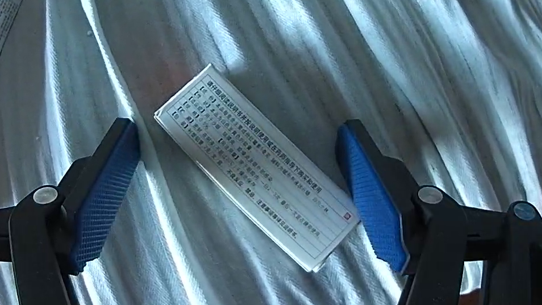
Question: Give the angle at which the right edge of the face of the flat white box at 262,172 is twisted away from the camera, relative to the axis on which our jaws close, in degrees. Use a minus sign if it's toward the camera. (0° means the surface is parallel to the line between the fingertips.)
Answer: -3

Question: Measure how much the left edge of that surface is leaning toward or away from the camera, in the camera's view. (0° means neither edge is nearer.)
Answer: Toward the camera by 2 degrees.

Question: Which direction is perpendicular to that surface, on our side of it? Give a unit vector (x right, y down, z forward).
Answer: (0.05, -0.08, -1.00)

